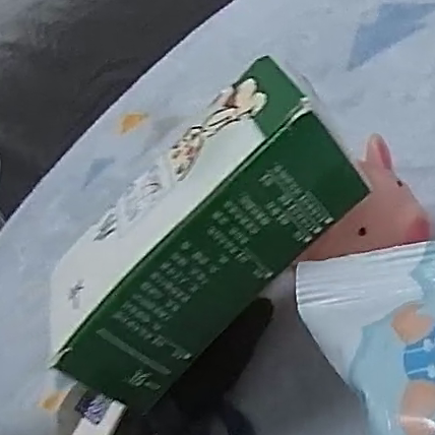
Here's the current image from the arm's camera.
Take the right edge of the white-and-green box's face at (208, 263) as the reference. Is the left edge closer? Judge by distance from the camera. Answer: Yes
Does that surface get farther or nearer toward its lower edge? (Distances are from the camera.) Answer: Farther
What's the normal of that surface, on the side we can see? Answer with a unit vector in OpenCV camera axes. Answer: (0.24, 0.49, -0.84)
